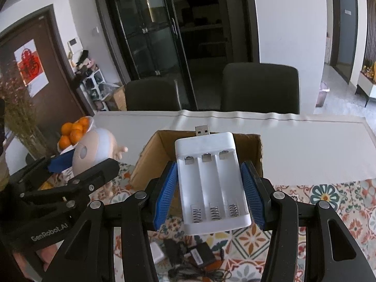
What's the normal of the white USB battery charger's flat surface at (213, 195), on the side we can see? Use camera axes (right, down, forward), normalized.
x=-0.16, y=-0.52, z=-0.84
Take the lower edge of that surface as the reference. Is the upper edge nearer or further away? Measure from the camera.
Further away.
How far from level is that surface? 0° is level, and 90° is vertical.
14 degrees.
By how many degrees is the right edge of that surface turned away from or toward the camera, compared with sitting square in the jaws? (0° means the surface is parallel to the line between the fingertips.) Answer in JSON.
{"direction": "toward", "degrees": 3}
